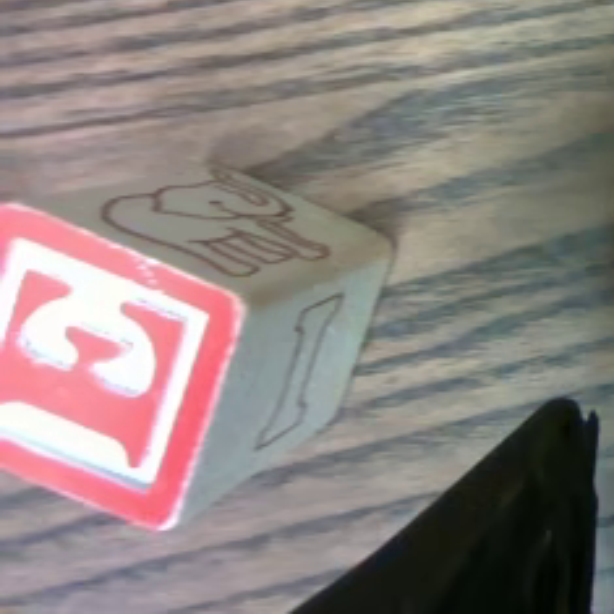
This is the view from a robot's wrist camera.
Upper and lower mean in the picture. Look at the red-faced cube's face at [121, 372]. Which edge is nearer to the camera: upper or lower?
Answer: The upper edge.
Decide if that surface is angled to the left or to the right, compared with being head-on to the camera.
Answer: To the left.
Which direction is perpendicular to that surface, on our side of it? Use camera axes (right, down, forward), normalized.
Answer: (-0.53, 0.26, -0.81)
